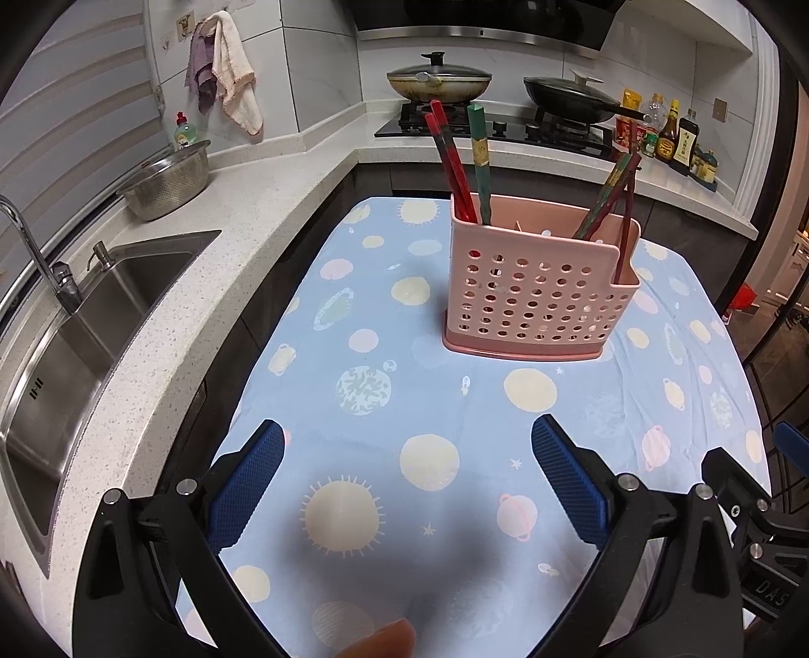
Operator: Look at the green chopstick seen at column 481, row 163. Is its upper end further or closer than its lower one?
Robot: Closer
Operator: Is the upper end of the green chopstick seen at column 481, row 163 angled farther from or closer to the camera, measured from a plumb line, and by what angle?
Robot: Closer by 19°
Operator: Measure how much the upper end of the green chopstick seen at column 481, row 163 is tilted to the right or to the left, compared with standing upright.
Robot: Left by 8°
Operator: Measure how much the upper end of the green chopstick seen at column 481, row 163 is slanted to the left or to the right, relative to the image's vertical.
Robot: Left by 5°
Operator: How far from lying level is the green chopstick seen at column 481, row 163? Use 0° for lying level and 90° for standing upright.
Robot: 70°
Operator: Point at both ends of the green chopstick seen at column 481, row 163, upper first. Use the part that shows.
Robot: column 475, row 103 and column 486, row 225
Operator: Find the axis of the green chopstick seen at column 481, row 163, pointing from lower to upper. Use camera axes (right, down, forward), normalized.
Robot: x=-0.24, y=-0.39, z=-0.89
